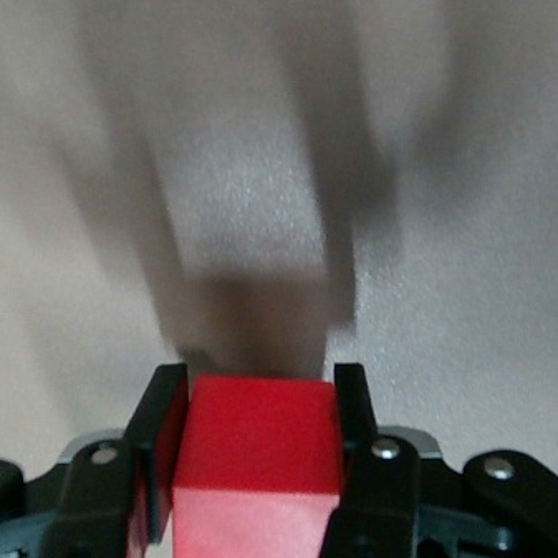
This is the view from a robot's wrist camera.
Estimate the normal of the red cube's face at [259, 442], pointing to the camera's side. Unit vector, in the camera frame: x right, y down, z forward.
[-0.01, -0.84, -0.55]
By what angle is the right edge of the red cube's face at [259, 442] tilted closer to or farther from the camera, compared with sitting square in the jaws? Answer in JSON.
{"direction": "farther", "degrees": 1}
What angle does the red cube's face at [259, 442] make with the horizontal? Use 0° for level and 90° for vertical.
87 deg.
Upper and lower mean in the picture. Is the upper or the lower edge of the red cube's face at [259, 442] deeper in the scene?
The upper edge.
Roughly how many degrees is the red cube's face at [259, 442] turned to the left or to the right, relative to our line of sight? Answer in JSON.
{"direction": "left", "degrees": 2}
